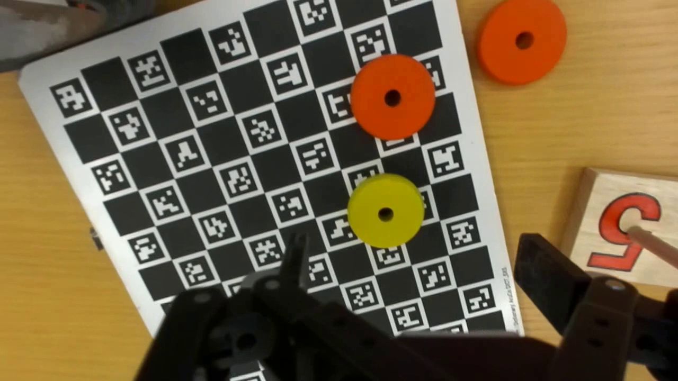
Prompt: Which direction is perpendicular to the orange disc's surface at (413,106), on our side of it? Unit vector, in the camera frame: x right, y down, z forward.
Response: x=-0.04, y=0.26, z=-0.97

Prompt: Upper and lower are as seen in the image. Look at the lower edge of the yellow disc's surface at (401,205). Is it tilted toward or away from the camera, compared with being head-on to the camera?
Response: Away

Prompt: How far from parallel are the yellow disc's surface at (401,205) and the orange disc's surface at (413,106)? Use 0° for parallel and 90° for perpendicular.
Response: 1°

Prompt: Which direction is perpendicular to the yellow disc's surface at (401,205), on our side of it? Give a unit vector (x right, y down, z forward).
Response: x=-0.04, y=0.27, z=-0.96

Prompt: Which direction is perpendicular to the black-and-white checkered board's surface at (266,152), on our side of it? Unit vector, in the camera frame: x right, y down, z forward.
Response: x=-0.02, y=0.28, z=-0.96

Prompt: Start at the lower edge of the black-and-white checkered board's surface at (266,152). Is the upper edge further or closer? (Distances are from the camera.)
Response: Closer

